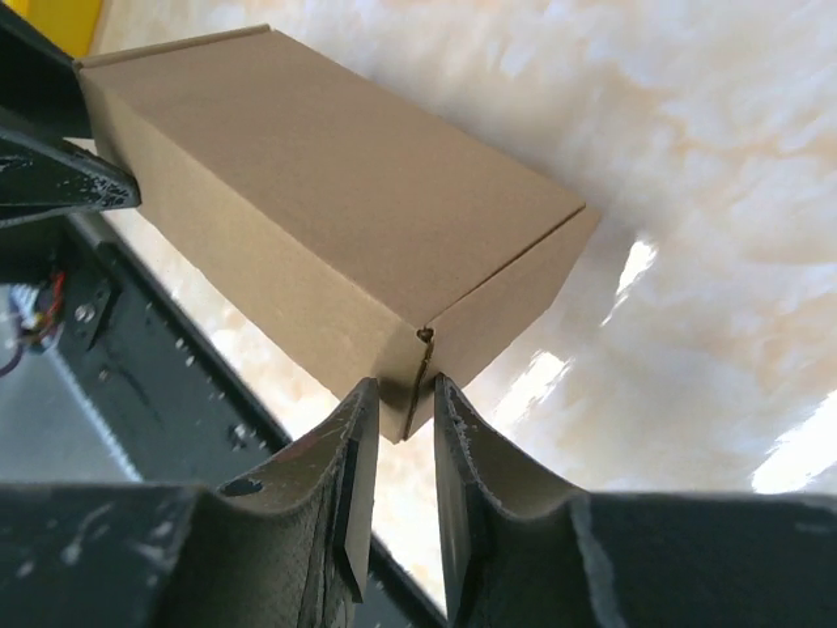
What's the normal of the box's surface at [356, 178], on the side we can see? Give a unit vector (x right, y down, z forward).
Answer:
(0.12, -0.65, -0.75)
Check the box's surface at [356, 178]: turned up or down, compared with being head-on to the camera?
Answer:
Up.
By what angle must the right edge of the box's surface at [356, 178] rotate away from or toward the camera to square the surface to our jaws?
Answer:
Turn it toward the camera by 6 degrees.
